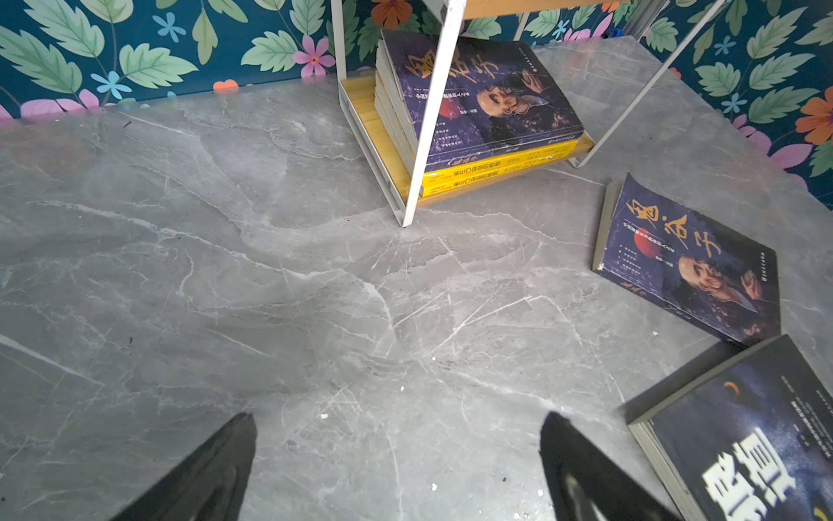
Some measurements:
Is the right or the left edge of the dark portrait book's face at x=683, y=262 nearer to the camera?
Left
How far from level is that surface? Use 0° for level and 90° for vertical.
2 degrees
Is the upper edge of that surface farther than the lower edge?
Yes
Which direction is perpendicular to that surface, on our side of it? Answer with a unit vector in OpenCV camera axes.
x=0.19, y=-0.42, z=-0.89
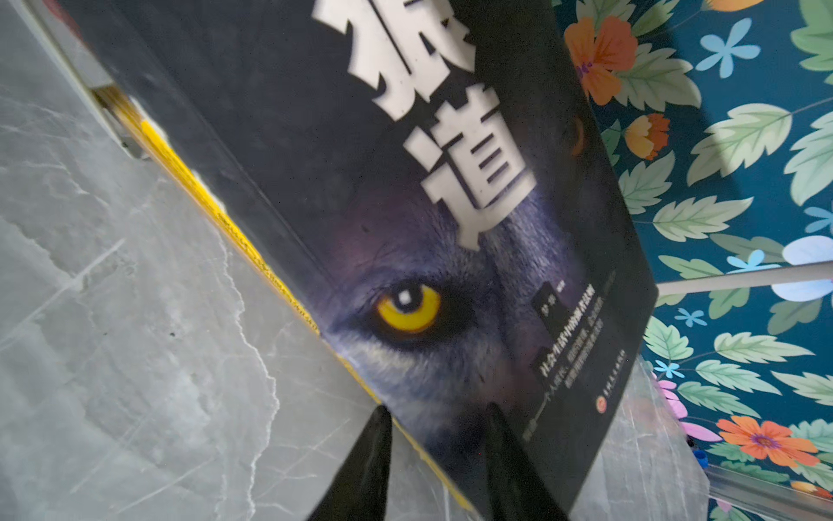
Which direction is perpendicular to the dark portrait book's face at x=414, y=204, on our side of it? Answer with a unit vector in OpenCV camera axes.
x=0.45, y=-0.06, z=-0.89
